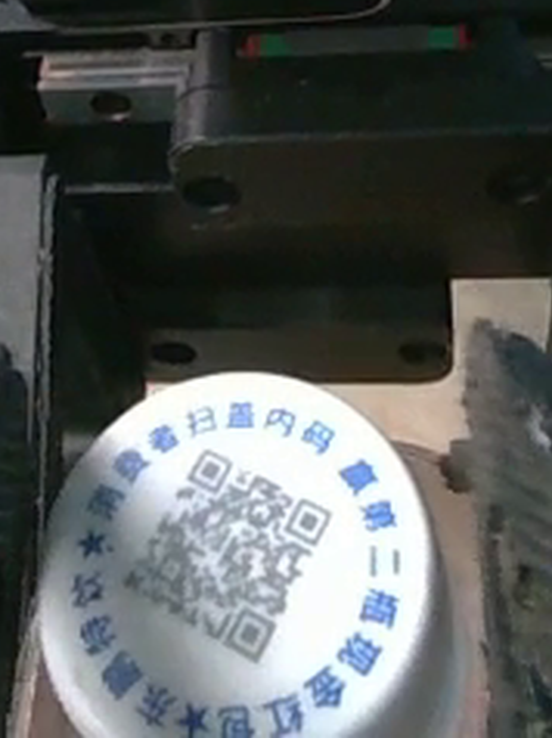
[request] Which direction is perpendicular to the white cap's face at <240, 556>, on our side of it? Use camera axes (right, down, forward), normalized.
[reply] x=-0.11, y=-0.43, z=-0.90
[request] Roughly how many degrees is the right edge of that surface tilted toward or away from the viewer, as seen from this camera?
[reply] toward by 8 degrees
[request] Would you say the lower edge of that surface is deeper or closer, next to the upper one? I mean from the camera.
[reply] closer
